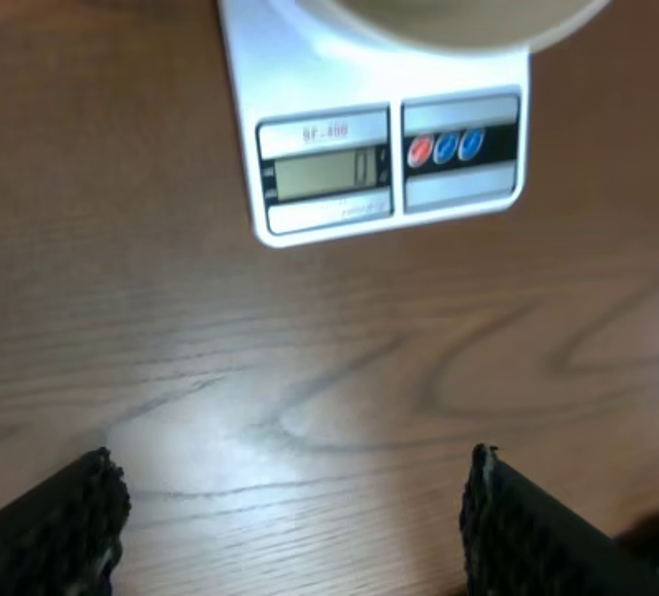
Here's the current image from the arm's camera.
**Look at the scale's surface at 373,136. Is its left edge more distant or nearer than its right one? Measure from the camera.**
nearer

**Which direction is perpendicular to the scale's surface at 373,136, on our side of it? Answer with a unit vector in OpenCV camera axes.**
x=0.30, y=0.31, z=-0.90

